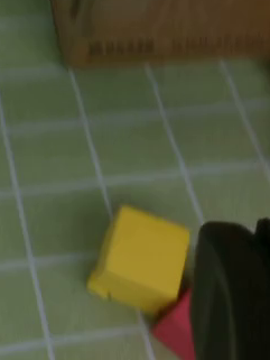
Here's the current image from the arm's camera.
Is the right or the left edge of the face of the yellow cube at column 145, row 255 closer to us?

left

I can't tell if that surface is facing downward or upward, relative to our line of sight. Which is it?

up

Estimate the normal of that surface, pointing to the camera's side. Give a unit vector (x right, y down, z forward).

(0.22, -0.44, -0.87)

